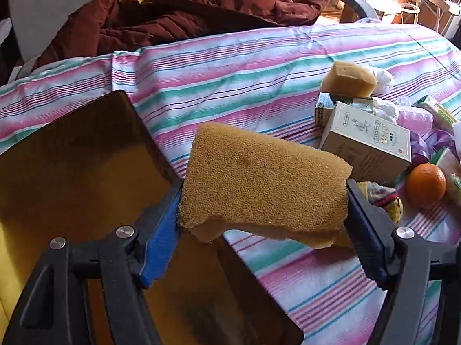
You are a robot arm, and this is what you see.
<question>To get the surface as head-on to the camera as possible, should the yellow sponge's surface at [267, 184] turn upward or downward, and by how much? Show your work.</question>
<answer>Normal (right, down, forward): [-0.09, -0.33, -0.94]
Result: Turn it downward by 17°</answer>
